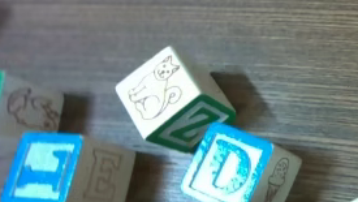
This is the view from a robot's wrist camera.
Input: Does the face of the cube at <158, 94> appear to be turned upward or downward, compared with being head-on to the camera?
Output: up
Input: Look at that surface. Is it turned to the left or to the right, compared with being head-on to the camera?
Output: left
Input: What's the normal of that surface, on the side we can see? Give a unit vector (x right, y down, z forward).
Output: x=-0.57, y=-0.31, z=-0.76
